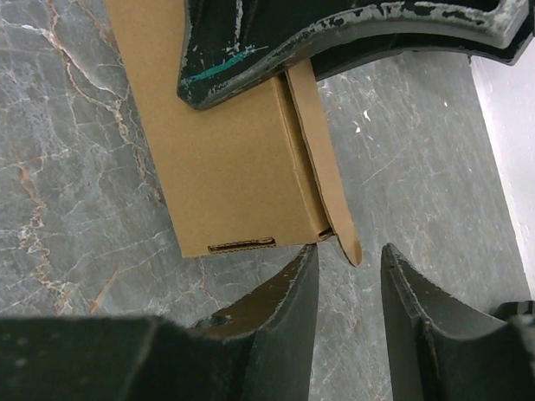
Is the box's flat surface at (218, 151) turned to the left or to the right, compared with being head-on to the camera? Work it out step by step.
Normal (right, down, forward): x=-0.63, y=0.19, z=-0.75
Result: to the left
